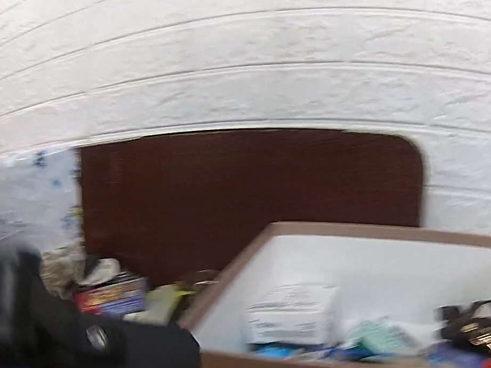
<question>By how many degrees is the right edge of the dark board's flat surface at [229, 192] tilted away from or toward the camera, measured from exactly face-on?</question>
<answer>Toward the camera by 24 degrees</answer>
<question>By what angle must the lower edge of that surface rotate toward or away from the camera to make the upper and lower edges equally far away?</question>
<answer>Turn it toward the camera by 7 degrees</answer>
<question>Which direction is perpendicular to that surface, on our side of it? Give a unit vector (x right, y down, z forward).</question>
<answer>(-0.37, 0.09, -0.92)</answer>
